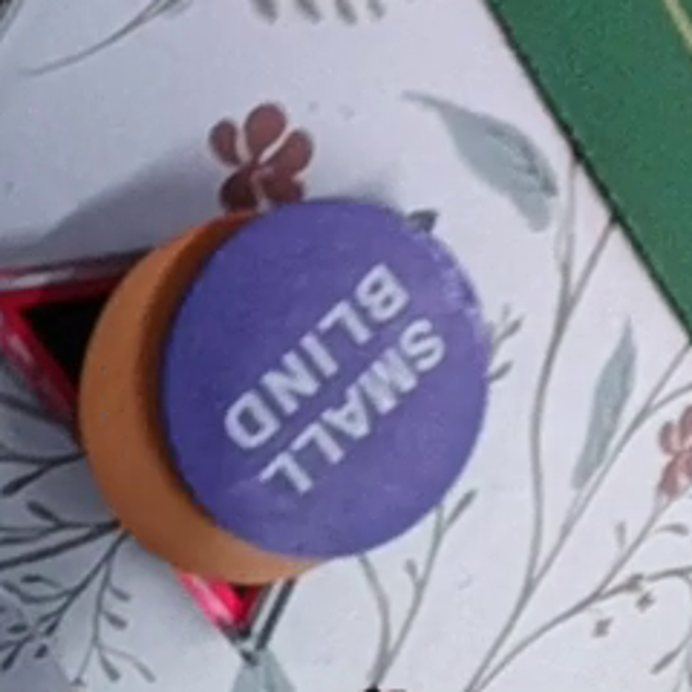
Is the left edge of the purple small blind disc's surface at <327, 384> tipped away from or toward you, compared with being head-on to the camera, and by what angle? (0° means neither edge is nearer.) 24° toward
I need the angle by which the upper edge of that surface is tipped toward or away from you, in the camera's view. 6° toward
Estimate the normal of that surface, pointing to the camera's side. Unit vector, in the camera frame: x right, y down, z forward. [0.42, 0.06, -0.91]
